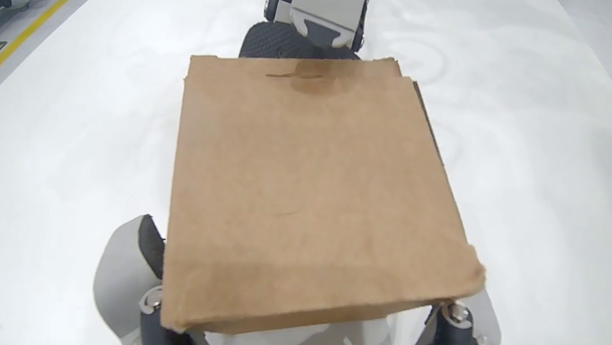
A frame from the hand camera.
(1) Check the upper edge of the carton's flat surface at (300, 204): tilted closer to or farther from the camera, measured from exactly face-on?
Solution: farther from the camera
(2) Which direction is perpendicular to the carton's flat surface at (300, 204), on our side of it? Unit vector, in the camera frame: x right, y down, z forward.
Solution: x=0.06, y=-0.57, z=-0.82
